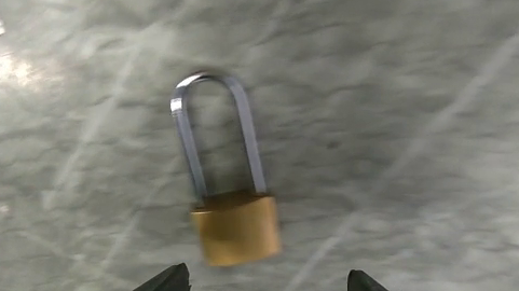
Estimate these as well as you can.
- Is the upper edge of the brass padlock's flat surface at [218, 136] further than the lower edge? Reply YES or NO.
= NO
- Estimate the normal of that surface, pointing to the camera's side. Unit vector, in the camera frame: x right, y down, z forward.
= (0.14, 0.41, -0.90)
